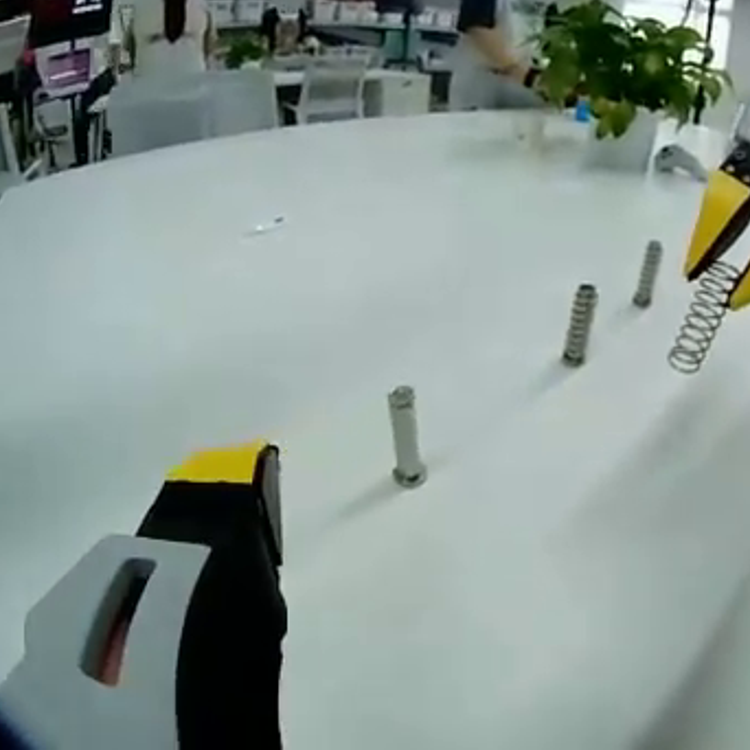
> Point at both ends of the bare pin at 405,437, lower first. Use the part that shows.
412,487 and 399,386
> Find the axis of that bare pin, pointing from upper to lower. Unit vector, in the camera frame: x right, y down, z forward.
x=0.08, y=0.75, z=0.66
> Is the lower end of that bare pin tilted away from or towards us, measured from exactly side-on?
Away
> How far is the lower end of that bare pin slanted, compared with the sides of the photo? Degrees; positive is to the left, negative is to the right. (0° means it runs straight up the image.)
-7
